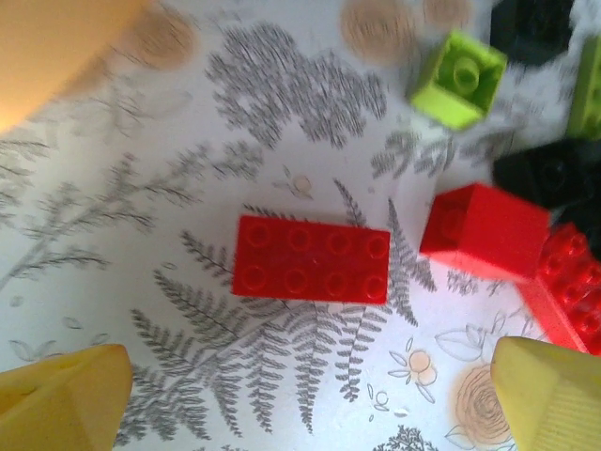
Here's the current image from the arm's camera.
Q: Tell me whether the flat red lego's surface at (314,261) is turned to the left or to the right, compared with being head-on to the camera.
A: Right
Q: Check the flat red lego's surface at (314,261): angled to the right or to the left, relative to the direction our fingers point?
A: Right
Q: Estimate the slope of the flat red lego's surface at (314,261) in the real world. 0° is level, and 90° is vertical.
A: 2°
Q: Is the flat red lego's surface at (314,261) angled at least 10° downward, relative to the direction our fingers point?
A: No
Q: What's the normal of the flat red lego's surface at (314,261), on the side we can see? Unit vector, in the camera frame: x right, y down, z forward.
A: (0.19, -0.12, -0.97)
